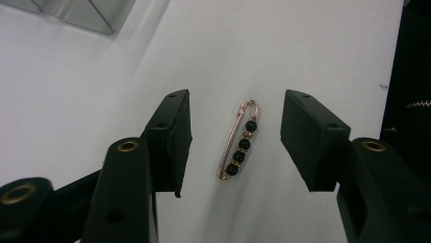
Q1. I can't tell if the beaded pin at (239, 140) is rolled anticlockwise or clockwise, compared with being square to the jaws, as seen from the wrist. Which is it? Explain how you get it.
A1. Ends: upper (253, 100); lower (224, 180)
Axis, lower to upper (right, down, forward): x=0.37, y=-0.88, z=0.29
Fingers: x=0.02, y=-0.32, z=0.95
Result: Clockwise.

